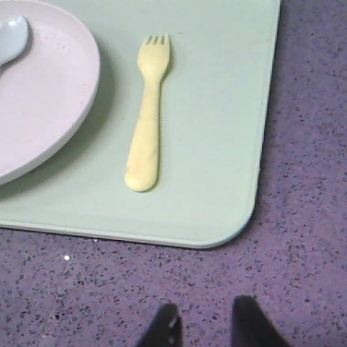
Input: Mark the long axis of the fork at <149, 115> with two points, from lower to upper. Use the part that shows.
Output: <140, 191> and <158, 33>
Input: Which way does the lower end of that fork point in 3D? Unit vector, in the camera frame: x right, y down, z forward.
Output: [-0.06, 0.82, -0.56]
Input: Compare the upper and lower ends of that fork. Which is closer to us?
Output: Lower
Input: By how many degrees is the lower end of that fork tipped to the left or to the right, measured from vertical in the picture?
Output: Left by 6 degrees
